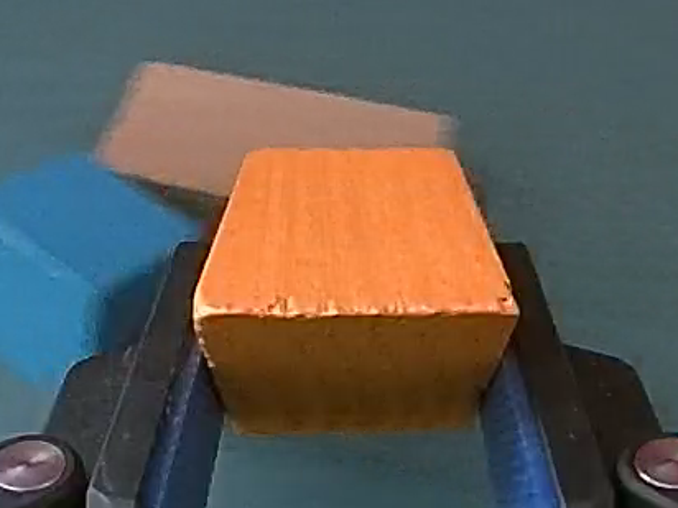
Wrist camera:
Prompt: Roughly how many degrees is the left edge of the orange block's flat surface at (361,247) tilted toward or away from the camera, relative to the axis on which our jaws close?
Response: toward by 1 degree

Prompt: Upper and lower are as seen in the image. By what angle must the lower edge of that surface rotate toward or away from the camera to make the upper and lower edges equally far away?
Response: turn it away from the camera by 64 degrees

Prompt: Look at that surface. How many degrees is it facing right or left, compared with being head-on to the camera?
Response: right by 3 degrees

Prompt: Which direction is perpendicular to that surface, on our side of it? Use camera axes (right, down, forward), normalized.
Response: x=0.02, y=-0.90, z=-0.44

